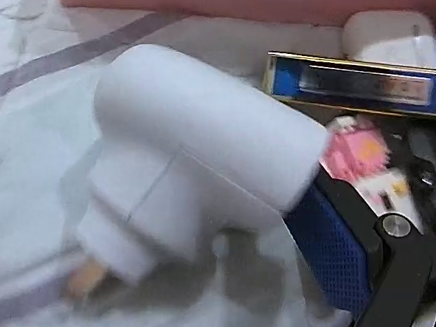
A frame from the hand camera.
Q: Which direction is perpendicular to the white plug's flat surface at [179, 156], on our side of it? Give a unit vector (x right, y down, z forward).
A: (-0.24, 0.07, -0.97)
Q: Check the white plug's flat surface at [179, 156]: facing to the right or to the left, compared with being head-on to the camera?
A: to the left
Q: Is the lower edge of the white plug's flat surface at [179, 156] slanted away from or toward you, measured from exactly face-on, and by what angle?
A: away from me by 3°
